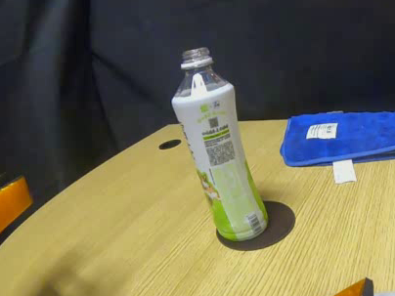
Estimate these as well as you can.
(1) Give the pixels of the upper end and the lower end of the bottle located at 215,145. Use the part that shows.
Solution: 193,49 and 252,238
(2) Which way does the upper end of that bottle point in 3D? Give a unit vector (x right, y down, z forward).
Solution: [-0.29, -0.92, -0.24]
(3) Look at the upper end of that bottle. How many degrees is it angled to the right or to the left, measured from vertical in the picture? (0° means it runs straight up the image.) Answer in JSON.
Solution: {"direction": "left", "degrees": 17}
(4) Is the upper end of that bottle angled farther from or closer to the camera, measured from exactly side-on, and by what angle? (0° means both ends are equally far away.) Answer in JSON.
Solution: {"direction": "closer", "degrees": 16}
